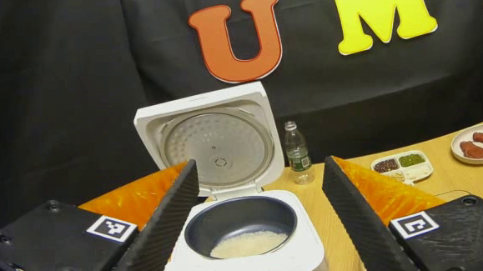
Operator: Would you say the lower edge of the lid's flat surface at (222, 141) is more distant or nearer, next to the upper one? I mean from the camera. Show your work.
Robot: Normal (right, down, forward): (0.06, 0.62, -0.78)
Result: more distant
